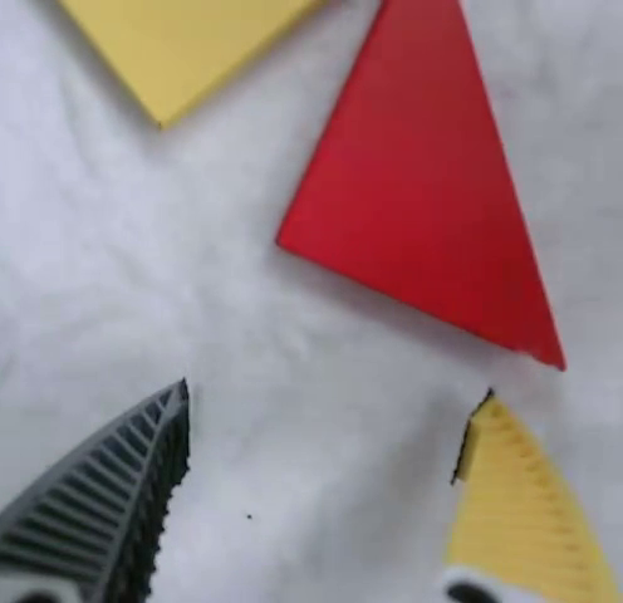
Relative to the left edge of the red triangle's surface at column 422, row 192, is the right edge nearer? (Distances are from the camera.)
no
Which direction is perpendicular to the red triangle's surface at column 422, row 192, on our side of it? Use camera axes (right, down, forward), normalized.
(0.11, 0.16, -0.98)
